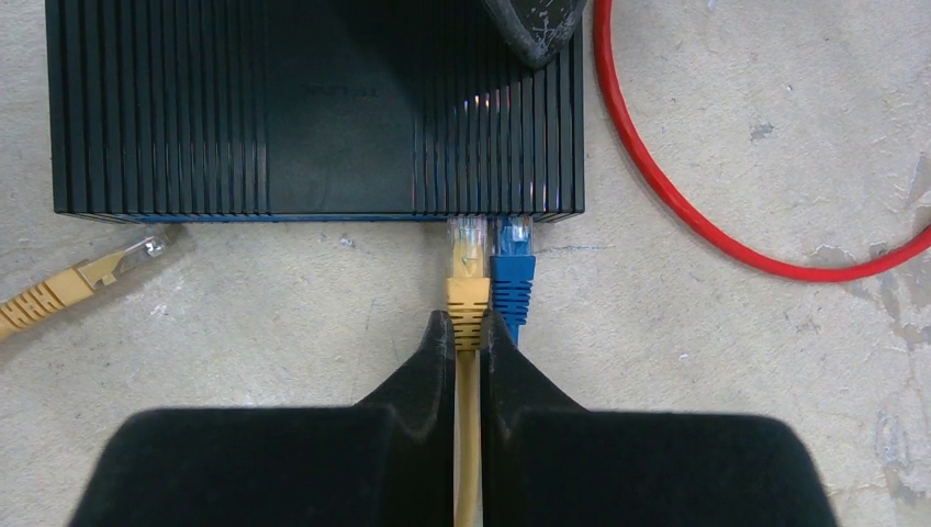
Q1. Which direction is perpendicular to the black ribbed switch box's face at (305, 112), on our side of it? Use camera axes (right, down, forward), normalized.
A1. [0.10, 0.03, -0.99]

